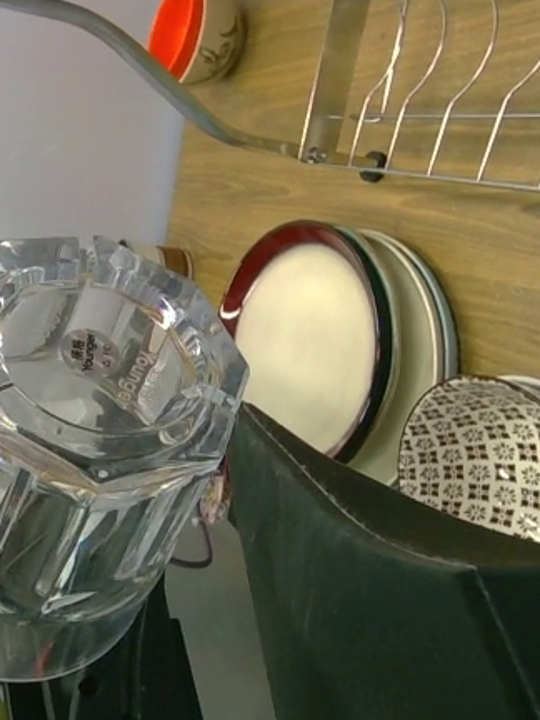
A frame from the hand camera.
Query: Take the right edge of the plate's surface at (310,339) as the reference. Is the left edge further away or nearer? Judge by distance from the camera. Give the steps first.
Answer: Normal (right, down, forward): x=-0.81, y=-0.05, z=-0.58
Result: further away
